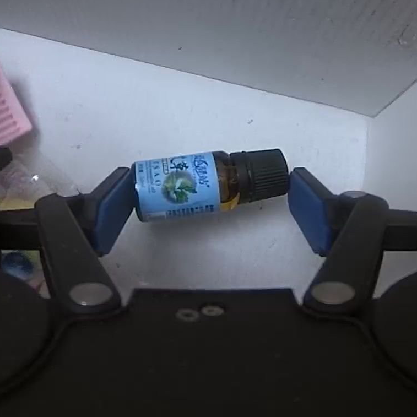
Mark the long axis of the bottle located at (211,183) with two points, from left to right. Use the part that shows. (133,193) and (288,169)
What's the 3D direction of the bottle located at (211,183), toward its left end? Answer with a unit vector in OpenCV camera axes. [-0.98, 0.16, -0.12]
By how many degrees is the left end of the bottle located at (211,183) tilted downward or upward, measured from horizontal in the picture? 9° down
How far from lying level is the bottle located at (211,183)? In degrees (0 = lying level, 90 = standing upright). 2°
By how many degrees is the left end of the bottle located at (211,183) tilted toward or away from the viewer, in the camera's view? 8° toward
